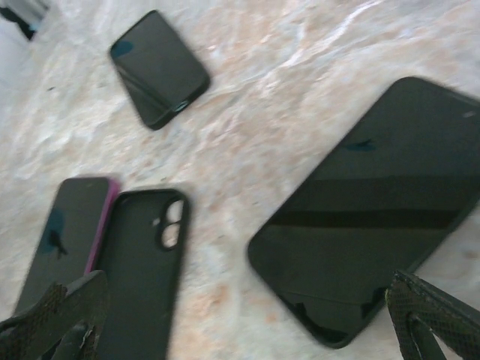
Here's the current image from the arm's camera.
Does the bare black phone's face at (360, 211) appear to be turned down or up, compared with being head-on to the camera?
up

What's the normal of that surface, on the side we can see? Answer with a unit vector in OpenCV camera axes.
[-0.39, -0.36, -0.85]

